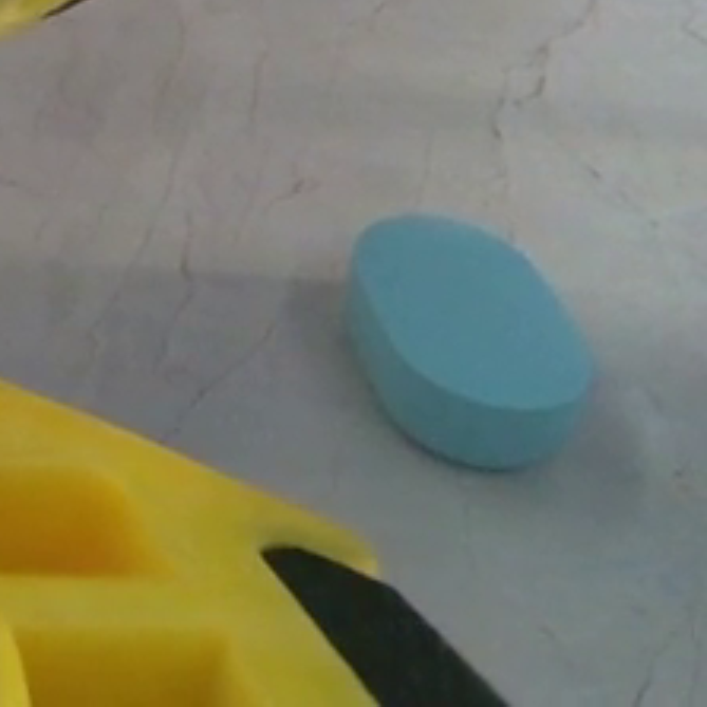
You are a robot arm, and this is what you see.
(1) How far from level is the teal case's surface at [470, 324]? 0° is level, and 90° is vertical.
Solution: 4°.
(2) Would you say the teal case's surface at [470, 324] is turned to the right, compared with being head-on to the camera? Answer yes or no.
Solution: Yes.
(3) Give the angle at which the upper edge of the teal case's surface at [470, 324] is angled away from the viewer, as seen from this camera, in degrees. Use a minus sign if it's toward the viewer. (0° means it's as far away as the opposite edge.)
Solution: 44
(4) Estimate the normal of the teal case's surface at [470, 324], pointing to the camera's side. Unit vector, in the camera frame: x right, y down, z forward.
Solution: x=0.14, y=-0.66, z=-0.74
